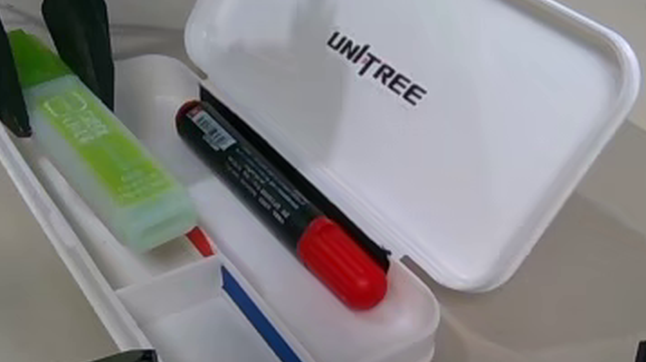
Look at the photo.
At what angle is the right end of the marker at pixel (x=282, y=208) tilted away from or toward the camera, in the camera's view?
42° toward
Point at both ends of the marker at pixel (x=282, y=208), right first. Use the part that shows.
(x=378, y=303) and (x=181, y=107)
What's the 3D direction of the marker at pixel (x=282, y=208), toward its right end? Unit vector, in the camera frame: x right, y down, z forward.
[0.57, 0.51, -0.64]
